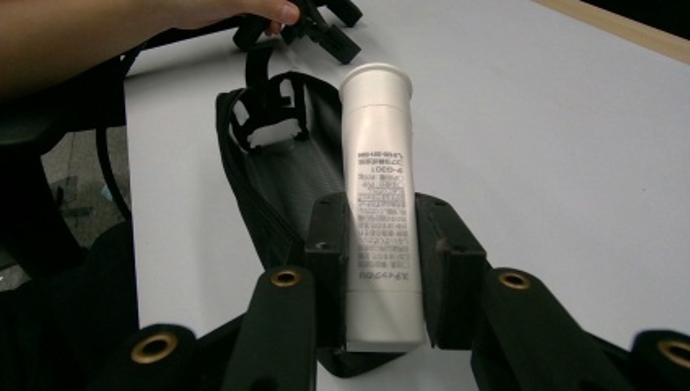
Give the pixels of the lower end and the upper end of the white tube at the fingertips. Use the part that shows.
x=389, y=351 and x=373, y=63
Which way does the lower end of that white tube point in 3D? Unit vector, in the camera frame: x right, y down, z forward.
x=0.01, y=0.89, z=-0.45
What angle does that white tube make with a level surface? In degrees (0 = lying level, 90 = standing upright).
15 deg
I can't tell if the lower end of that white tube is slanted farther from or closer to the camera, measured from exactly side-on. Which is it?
closer
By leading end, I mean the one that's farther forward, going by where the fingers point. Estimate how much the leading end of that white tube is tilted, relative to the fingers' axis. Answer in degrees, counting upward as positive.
45
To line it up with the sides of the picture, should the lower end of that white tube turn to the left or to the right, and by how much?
turn it 3 deg left
